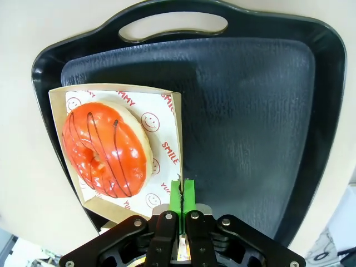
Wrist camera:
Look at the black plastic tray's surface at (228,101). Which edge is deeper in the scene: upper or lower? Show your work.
Normal (right, down, forward): (-0.12, 0.47, -0.88)
Result: lower
